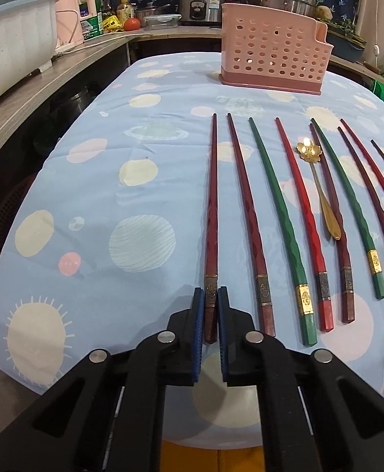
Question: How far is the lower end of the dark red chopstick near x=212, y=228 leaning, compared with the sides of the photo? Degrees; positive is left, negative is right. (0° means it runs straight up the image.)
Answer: 1

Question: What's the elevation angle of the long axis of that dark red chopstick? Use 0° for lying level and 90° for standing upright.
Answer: 1 degree

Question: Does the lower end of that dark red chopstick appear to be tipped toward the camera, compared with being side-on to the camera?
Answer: yes

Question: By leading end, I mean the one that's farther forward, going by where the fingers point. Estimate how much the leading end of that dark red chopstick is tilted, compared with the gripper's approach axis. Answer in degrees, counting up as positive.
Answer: 43

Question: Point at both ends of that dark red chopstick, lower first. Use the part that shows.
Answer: x=209, y=343 and x=214, y=113

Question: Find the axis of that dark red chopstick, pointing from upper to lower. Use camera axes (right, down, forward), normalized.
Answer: (-0.07, 0.85, -0.52)

